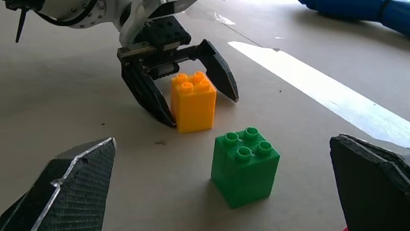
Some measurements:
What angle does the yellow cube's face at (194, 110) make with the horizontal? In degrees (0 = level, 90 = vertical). 88°
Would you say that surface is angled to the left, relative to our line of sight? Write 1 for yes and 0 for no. 0
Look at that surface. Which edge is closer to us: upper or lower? upper
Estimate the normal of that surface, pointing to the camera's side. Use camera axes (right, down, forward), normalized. x=0.29, y=0.54, z=-0.79
